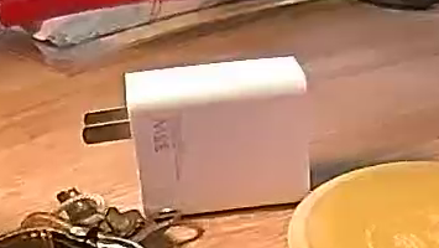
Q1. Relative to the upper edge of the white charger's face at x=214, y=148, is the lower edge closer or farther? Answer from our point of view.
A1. Farther.

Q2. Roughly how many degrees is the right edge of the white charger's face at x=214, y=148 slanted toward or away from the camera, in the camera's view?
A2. 7 degrees away from the camera.

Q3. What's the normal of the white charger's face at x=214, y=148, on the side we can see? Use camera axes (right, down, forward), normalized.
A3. x=0.12, y=0.35, z=-0.93

